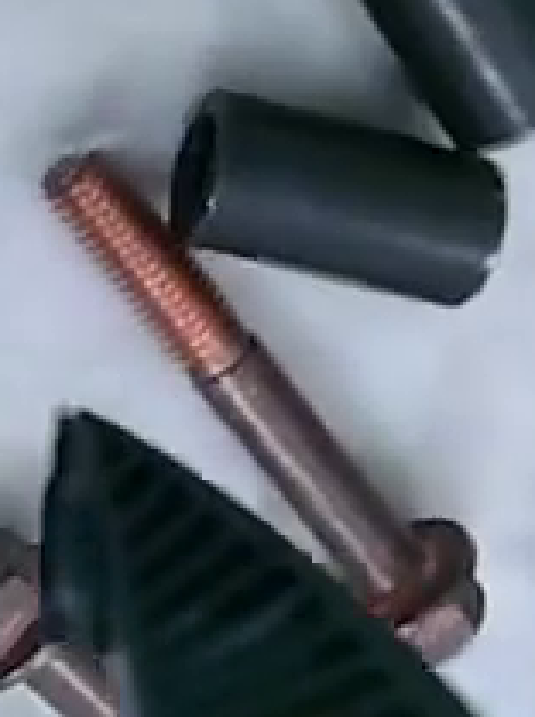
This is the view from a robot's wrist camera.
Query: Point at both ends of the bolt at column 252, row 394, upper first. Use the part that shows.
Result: column 60, row 159 and column 460, row 647
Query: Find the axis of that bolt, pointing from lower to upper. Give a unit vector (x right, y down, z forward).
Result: (-0.57, -0.72, -0.39)
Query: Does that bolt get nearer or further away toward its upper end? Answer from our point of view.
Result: nearer
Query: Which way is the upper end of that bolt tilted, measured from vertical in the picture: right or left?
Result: left
